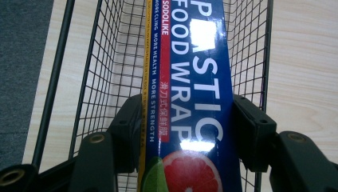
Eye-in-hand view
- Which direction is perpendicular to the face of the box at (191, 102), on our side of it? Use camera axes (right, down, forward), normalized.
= x=0.16, y=-0.30, z=-0.94
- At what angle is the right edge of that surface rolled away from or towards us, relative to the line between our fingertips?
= Away by 9°
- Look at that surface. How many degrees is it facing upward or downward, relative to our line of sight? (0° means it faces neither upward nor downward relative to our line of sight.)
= Up by 16°
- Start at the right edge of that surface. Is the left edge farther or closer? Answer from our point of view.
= Closer
